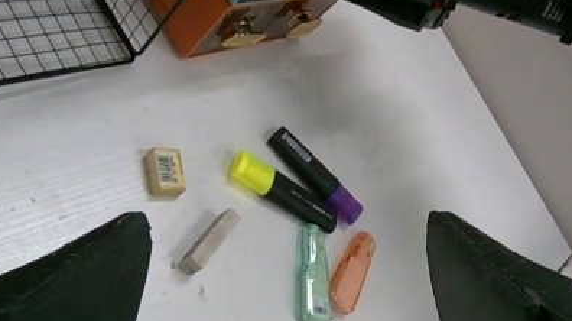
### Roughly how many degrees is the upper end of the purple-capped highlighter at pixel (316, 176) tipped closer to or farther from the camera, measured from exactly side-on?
closer by 8 degrees

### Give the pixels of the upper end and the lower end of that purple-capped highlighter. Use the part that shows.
(274, 134) and (358, 218)

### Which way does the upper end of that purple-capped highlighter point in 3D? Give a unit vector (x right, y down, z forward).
[-0.71, -0.70, -0.09]

